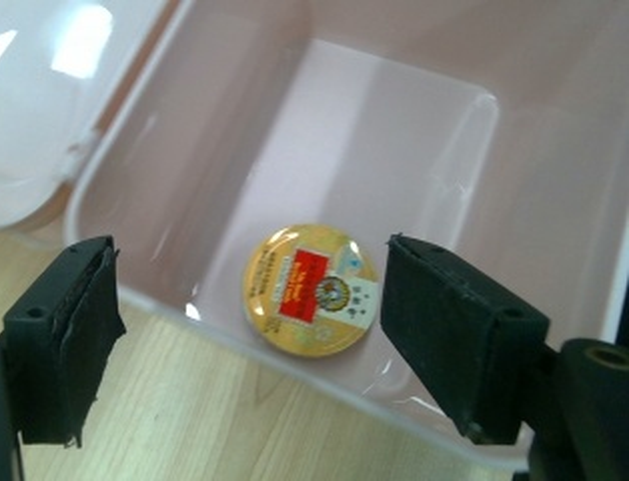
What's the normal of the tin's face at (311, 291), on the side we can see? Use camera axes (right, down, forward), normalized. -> [0.12, -0.24, -0.96]
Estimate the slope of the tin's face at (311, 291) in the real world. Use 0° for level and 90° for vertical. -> 1°.
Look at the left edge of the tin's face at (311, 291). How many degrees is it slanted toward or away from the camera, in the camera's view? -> 7° toward.
